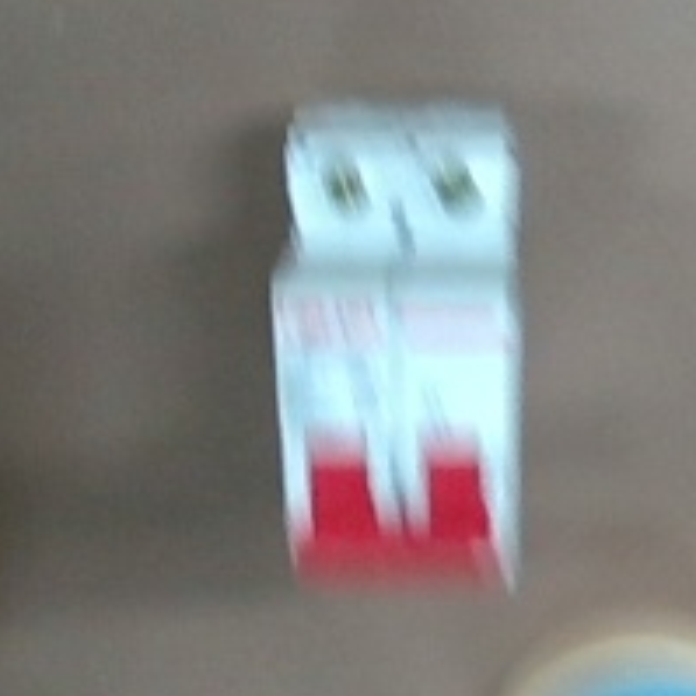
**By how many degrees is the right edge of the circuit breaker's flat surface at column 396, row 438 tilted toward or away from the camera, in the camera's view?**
Toward the camera by 2°

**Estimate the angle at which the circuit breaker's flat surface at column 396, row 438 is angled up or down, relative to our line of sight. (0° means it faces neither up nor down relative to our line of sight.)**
Down by 16°

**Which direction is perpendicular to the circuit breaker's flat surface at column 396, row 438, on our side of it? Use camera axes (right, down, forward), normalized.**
x=-0.07, y=0.21, z=-0.97

